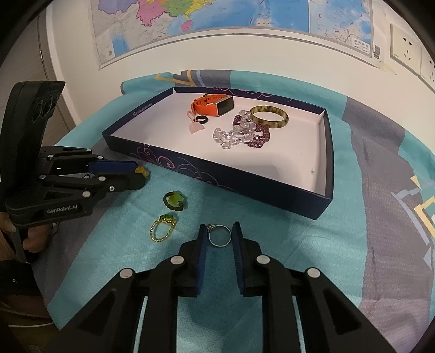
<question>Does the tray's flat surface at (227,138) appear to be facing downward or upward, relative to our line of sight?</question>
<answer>up</answer>
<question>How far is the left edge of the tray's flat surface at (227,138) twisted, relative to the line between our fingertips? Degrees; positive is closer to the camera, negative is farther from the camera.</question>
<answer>-5</answer>
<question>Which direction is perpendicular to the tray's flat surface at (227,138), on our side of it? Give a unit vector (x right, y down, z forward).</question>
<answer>x=-0.08, y=-0.66, z=-0.75</answer>
